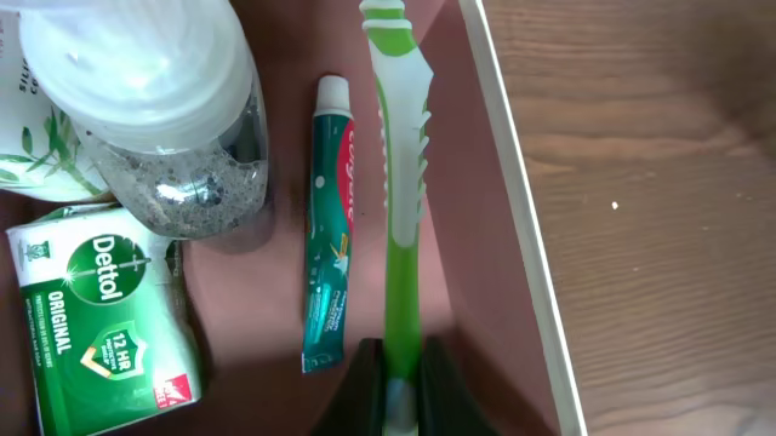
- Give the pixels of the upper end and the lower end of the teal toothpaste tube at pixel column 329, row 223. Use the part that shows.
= column 334, row 76 and column 324, row 372
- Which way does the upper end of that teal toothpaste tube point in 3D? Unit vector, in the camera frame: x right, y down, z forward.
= x=0.02, y=-0.99, z=0.11
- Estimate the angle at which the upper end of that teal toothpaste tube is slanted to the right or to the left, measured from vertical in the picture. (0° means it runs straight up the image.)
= 2° right
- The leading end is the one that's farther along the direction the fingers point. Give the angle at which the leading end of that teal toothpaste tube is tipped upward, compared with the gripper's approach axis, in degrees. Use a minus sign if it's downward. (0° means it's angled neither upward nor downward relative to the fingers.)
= 58
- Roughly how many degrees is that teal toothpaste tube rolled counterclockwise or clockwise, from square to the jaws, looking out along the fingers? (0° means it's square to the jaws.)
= 1° CW
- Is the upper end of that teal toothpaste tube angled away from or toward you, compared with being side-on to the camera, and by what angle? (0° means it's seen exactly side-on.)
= 6° away
